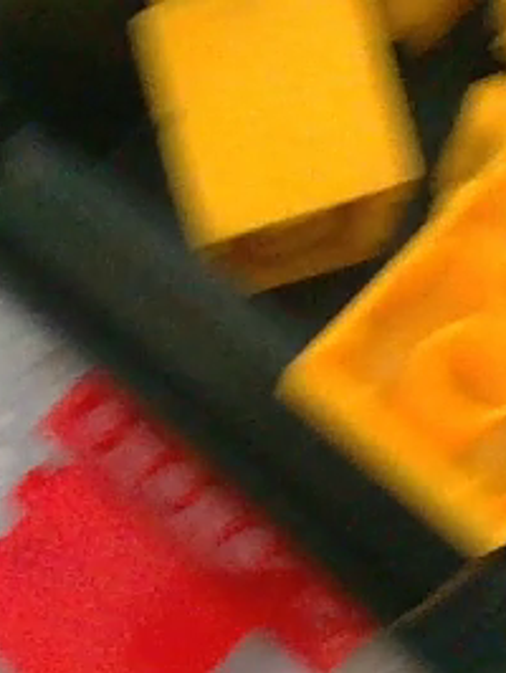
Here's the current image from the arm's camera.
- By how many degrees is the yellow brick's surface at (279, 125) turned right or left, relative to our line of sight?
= 2 deg right
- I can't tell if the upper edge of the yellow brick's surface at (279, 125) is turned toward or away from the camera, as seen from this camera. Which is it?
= away
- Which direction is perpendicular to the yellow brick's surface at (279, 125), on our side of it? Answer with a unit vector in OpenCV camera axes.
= [0.02, -0.26, -0.97]
